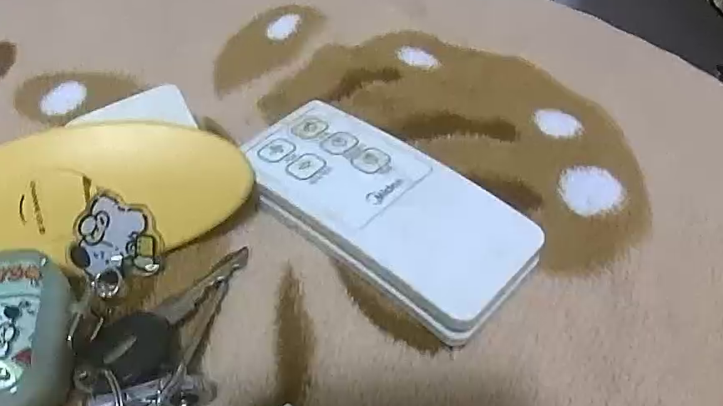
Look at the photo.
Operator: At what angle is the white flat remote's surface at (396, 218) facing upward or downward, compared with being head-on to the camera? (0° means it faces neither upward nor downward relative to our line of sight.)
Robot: 43 degrees up
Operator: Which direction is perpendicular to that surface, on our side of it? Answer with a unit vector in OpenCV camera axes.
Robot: (-0.02, -0.70, -0.72)
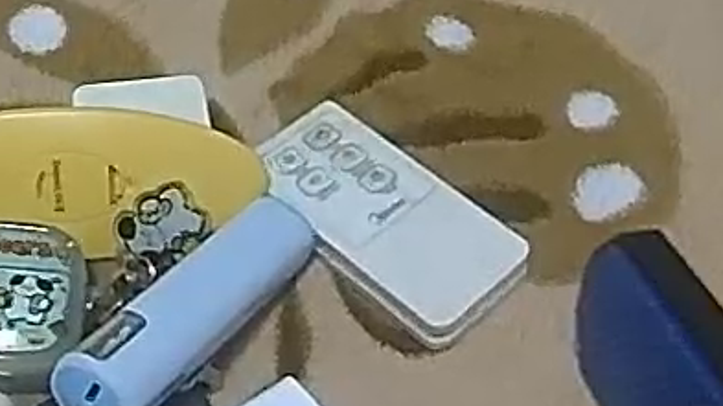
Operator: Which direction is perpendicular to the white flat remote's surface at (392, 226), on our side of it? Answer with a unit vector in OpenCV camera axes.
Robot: (0.01, -0.64, -0.77)
